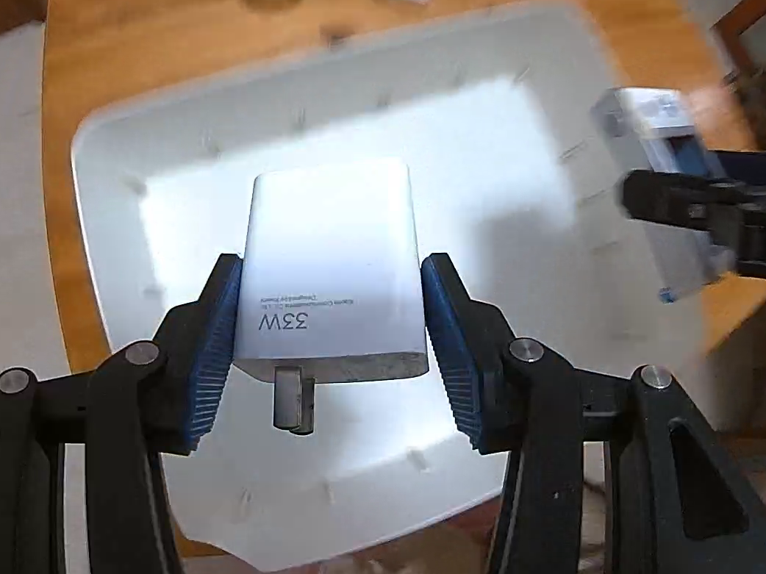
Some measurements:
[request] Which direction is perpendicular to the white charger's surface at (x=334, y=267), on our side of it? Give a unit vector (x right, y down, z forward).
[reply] (-0.06, -0.31, -0.95)
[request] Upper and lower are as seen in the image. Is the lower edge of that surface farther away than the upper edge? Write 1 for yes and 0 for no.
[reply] 0
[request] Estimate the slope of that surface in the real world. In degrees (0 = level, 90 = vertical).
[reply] 21 deg.
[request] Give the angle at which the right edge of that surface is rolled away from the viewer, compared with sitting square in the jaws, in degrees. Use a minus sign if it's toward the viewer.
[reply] -10
